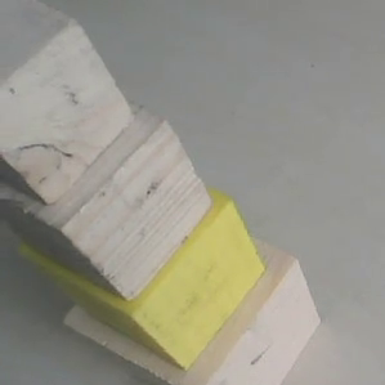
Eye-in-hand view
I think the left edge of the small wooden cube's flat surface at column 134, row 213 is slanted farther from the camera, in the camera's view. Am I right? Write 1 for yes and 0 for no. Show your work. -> Normal (right, down, forward): (0.72, 0.36, -0.59)
Result: 0
